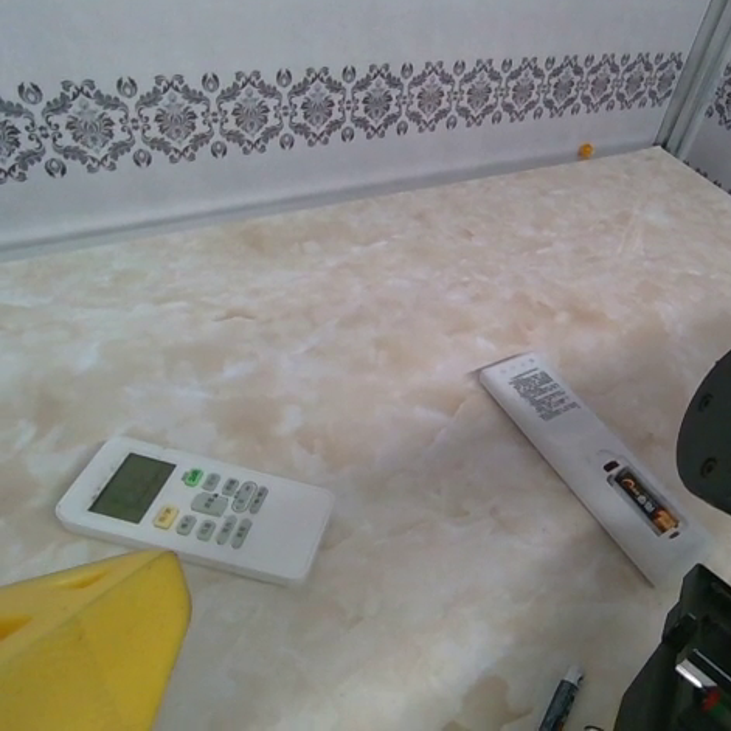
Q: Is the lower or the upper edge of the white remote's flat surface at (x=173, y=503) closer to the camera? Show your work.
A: Normal (right, down, forward): x=0.05, y=-0.68, z=-0.73
Result: The lower edge
